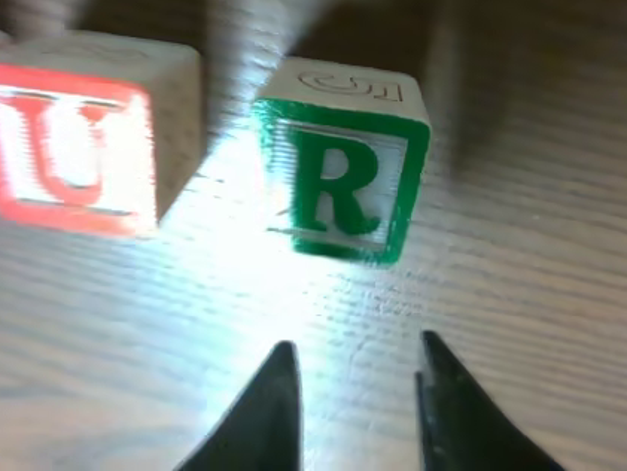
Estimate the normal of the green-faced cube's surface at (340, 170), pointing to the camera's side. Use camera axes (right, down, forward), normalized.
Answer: [-0.11, 0.50, -0.86]
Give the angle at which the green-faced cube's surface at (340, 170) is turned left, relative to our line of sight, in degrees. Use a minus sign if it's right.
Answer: 4
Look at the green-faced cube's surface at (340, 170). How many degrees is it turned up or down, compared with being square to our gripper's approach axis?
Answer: 2° down
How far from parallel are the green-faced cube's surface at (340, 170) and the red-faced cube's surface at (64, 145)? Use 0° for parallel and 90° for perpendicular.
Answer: 2°
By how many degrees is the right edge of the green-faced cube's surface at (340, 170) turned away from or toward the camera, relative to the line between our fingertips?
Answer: 2° toward
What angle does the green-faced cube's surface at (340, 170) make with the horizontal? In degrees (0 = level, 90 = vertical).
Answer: 2°
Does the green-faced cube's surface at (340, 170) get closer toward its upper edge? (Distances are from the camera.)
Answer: yep
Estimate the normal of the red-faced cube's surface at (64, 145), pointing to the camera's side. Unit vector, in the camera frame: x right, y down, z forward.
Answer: [-0.09, 0.52, -0.85]
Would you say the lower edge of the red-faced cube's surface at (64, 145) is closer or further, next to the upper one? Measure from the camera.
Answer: further
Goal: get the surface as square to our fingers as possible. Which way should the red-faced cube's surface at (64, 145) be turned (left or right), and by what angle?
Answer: turn it 1° right
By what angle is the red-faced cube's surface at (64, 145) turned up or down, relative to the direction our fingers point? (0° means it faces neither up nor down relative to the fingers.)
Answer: 3° down
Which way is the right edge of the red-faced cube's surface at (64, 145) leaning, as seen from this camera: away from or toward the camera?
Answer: toward
